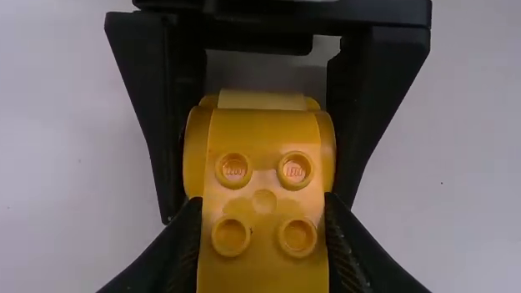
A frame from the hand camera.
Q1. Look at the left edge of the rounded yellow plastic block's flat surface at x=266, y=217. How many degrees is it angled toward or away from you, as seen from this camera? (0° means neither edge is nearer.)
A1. 2° toward

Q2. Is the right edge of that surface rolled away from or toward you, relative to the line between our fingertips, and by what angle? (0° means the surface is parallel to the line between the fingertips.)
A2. 2° away

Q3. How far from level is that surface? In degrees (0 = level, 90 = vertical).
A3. 4°

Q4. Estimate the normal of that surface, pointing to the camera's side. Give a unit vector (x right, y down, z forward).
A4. x=0.02, y=-0.26, z=-0.97

